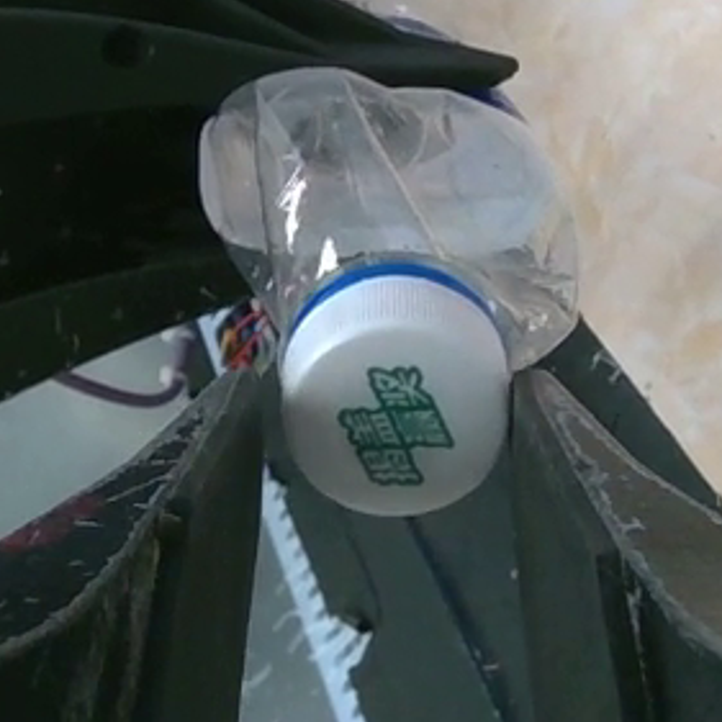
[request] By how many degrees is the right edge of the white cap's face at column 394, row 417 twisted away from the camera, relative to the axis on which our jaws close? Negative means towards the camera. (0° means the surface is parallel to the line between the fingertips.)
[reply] 4
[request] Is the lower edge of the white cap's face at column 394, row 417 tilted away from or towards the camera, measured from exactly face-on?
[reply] Away from the camera
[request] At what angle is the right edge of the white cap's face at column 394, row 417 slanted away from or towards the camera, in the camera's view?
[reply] Away from the camera by 4°
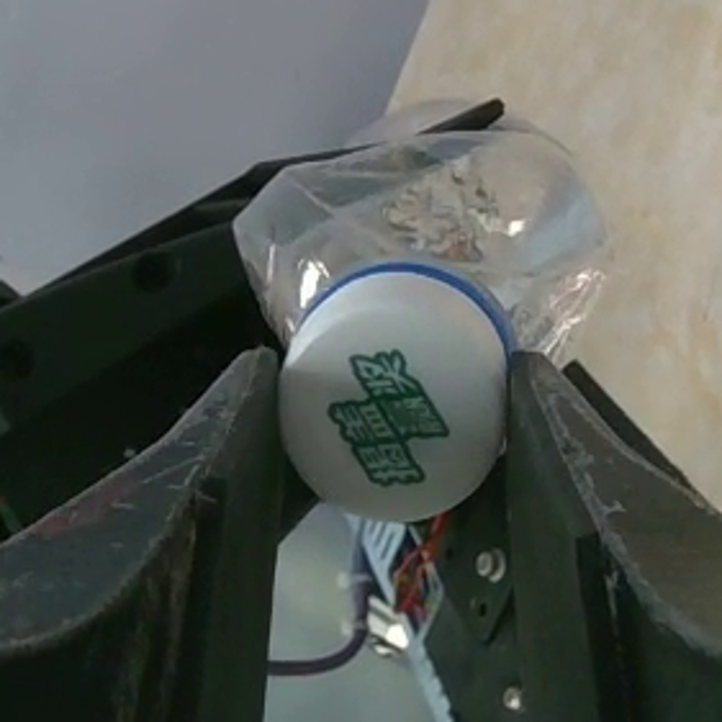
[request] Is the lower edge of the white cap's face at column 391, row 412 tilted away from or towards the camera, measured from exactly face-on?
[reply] Away from the camera
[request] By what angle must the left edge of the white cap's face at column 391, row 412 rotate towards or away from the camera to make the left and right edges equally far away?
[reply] Turn it towards the camera by 4°
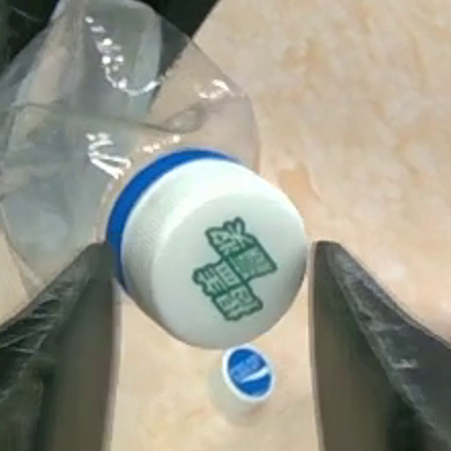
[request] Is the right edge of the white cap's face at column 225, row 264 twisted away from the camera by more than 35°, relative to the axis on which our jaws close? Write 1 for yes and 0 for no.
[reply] 0
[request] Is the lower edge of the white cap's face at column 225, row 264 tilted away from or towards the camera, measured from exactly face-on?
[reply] Away from the camera
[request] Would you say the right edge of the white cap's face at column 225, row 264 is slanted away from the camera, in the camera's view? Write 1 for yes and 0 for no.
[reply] 1
